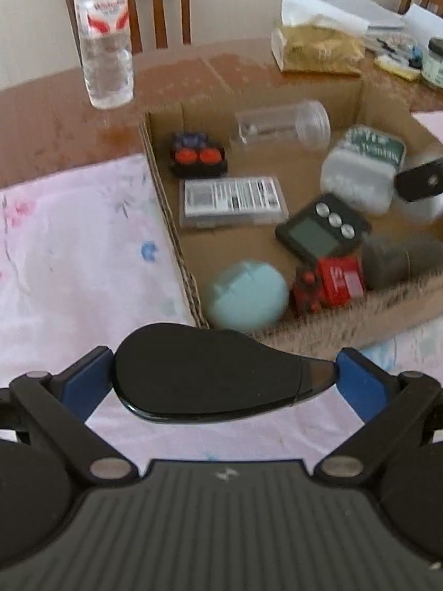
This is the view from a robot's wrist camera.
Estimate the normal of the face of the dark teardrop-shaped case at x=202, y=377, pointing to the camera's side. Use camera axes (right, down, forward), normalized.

[0.01, -0.53, -0.85]

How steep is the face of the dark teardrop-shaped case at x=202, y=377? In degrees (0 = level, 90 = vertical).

1 degree.

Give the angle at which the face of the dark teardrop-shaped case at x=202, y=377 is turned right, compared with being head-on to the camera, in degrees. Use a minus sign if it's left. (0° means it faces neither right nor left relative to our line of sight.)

-2

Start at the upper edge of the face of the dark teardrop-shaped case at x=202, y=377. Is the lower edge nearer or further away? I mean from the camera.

Nearer.

